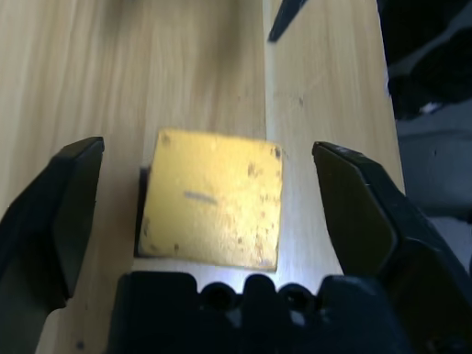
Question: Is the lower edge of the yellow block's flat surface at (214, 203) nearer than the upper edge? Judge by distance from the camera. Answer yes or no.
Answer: Yes

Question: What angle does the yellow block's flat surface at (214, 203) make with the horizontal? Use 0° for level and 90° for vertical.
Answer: 1°

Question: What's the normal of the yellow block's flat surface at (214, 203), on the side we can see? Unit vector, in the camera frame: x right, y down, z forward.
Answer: x=0.17, y=-0.23, z=-0.96

